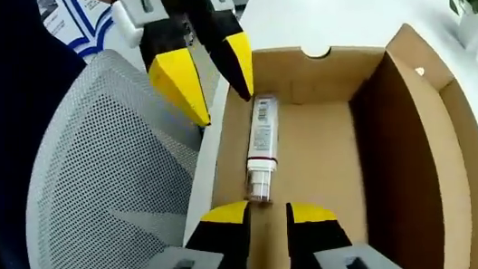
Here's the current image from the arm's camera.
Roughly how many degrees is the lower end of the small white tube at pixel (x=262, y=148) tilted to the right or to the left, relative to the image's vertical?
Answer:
3 degrees left.
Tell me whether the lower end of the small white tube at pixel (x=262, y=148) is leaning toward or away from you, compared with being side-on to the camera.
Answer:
Toward.
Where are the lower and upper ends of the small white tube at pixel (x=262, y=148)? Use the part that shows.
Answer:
(x=259, y=201) and (x=264, y=95)
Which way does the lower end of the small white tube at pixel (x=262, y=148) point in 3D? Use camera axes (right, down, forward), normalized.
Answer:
[-0.10, 0.91, -0.41]
